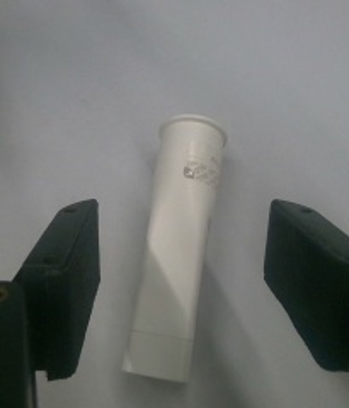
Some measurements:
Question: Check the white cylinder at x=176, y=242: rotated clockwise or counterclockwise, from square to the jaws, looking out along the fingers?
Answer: clockwise

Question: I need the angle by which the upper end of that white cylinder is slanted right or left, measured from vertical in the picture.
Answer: right by 10 degrees

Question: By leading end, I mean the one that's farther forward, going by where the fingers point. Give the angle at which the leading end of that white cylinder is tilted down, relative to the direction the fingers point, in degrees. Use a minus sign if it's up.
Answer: -51

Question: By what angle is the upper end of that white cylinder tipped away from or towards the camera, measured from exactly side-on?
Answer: away by 18 degrees

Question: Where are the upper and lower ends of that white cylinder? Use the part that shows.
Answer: x=197, y=115 and x=154, y=377

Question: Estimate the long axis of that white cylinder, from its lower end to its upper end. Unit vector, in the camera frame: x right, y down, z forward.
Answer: x=0.16, y=-0.91, z=0.37

